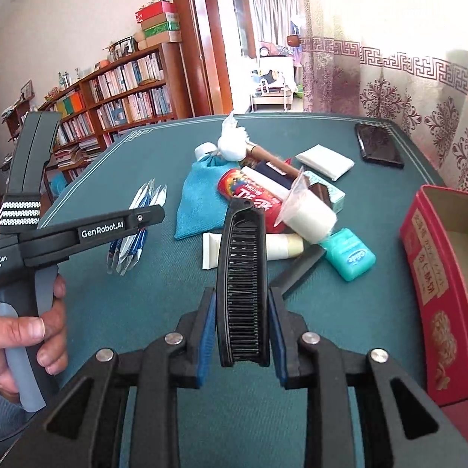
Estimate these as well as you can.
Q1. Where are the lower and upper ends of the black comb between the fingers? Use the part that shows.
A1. (243, 367) and (242, 197)

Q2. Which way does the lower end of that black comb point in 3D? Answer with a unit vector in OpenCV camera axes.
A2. (-0.01, 0.85, -0.53)

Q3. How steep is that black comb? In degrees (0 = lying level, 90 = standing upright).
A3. 11°.

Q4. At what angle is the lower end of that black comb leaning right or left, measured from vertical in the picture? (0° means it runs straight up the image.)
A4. 0°.

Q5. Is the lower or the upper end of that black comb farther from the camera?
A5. Upper.

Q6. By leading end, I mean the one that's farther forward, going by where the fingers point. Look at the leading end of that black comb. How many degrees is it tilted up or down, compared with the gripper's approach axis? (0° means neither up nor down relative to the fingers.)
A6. Up by 43°.

